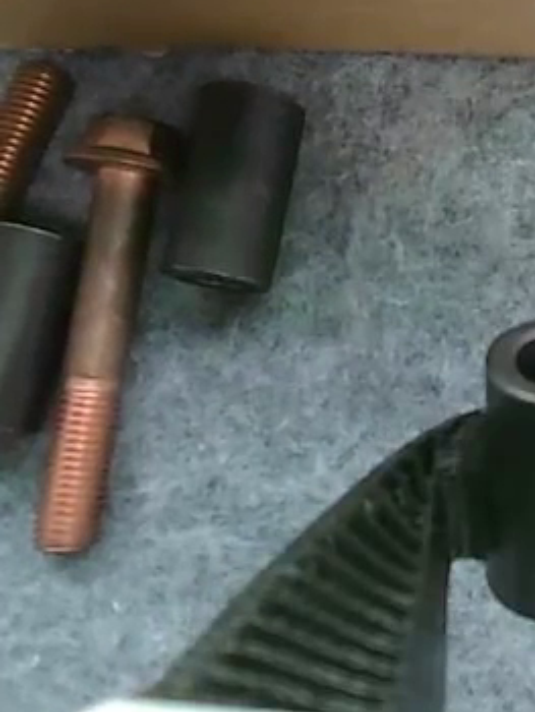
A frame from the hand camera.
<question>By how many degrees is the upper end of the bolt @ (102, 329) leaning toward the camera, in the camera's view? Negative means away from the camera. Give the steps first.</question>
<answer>Ends: upper (138, 117); lower (66, 552)
Axis, lower to upper (right, down, forward): (0.11, -0.99, 0.02)
Result: -2</answer>
